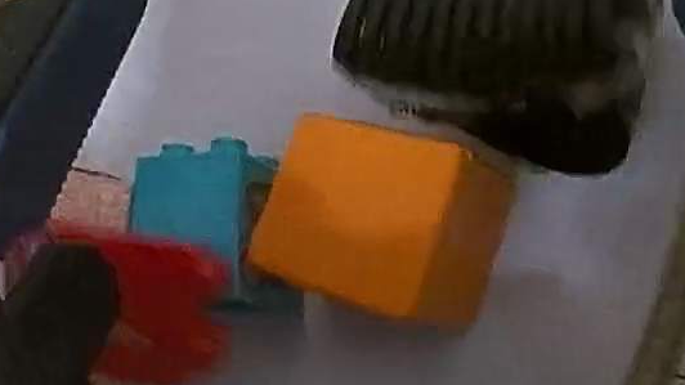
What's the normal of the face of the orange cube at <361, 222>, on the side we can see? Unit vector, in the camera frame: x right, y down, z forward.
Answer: x=-0.46, y=-0.17, z=-0.87
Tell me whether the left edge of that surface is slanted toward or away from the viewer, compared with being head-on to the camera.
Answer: Away from the viewer.
